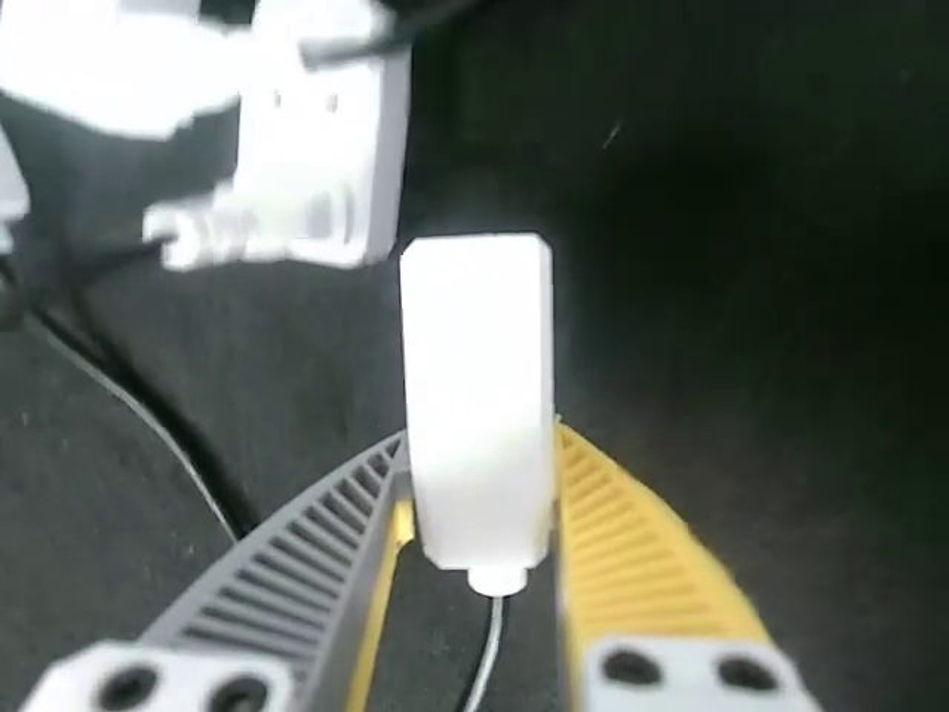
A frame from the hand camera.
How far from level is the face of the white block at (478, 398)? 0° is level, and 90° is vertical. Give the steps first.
Normal (right, down, forward): [-0.04, 0.16, -0.99]
Up: [-0.20, 0.23, -0.95]
Result: 10 degrees
